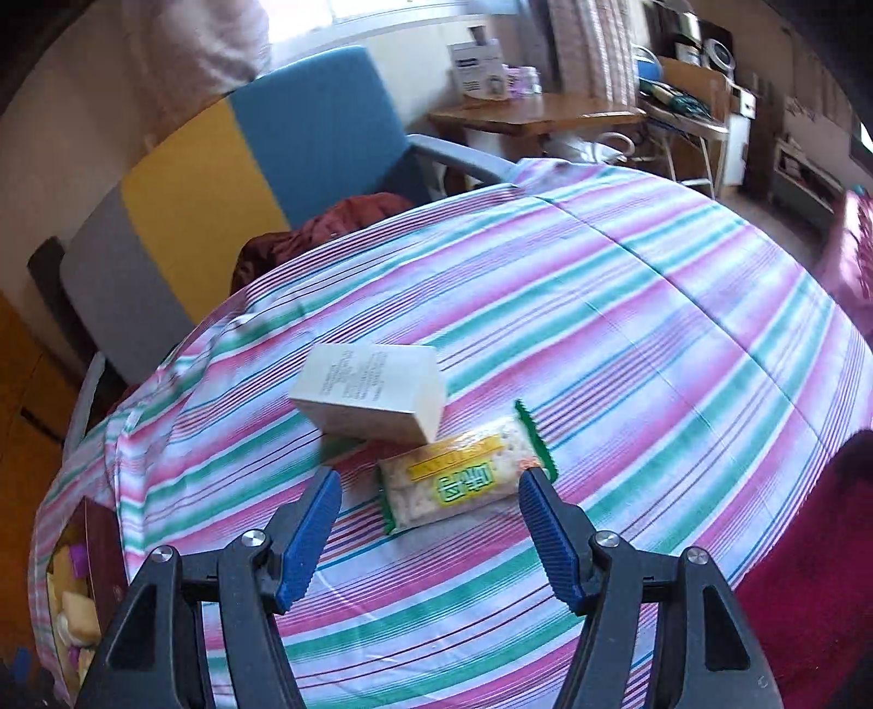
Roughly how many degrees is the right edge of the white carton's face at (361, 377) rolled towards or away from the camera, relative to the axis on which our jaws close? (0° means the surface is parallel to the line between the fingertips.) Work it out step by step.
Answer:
Normal (right, down, forward): (-0.21, -0.61, -0.76)
Line between the fingertips: (1.00, 0.00, 0.02)
Result: 14° towards
